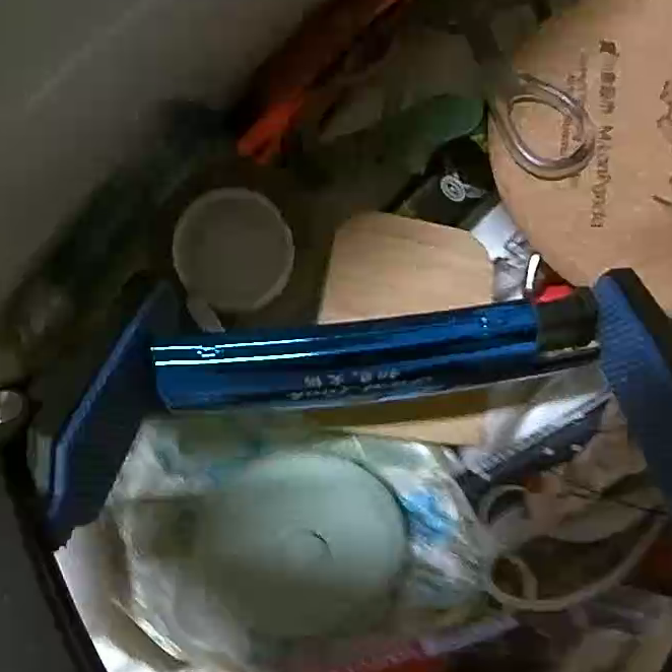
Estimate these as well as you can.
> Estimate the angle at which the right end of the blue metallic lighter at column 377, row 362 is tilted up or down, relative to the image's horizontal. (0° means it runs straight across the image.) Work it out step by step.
Ends: right column 599, row 325; left column 153, row 378
Result: up by 7°
